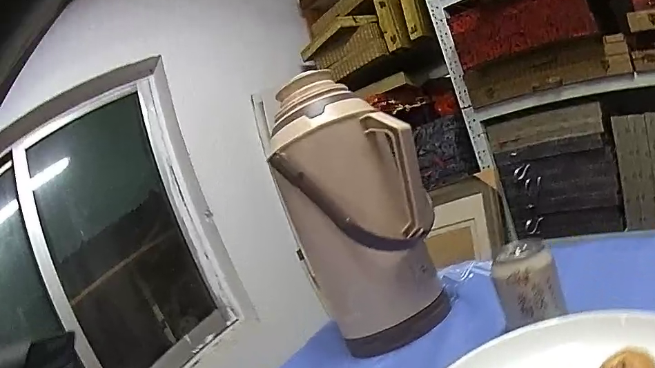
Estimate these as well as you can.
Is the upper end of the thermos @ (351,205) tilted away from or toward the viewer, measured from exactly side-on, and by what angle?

Away by 1 deg.

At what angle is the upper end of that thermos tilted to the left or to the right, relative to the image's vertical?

Left by 19 deg.

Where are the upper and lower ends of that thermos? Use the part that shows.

(309,66) and (405,345)

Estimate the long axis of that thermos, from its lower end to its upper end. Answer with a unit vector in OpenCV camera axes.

[-0.36, -0.93, 0.08]

